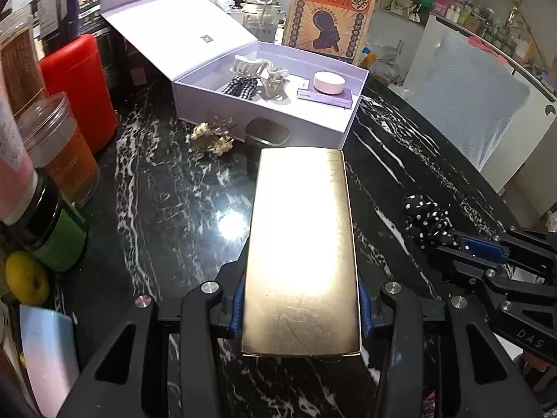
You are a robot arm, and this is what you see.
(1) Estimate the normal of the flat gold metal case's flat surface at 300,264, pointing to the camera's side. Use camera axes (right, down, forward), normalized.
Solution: (-0.06, -0.48, -0.87)
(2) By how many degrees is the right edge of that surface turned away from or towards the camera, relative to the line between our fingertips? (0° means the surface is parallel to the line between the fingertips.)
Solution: 0 degrees
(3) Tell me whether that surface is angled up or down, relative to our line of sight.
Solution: up
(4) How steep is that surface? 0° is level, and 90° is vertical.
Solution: 9 degrees
